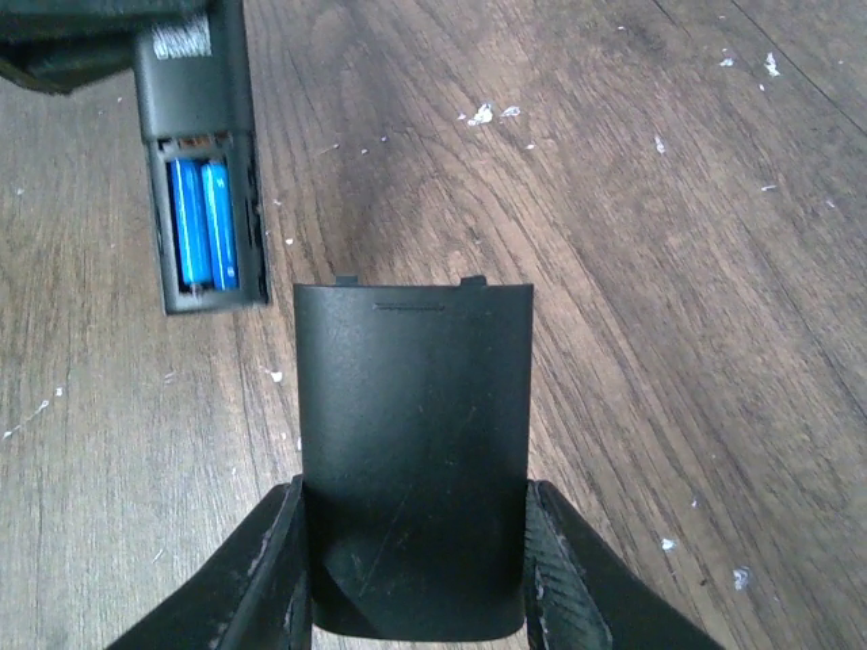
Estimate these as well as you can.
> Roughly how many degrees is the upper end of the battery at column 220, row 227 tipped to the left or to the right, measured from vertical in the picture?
left by 7 degrees
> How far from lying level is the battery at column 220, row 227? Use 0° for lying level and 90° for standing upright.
27 degrees
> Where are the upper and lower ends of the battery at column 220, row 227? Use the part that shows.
column 212, row 161 and column 227, row 289
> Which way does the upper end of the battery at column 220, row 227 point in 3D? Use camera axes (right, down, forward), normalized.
[-0.10, -0.99, -0.06]
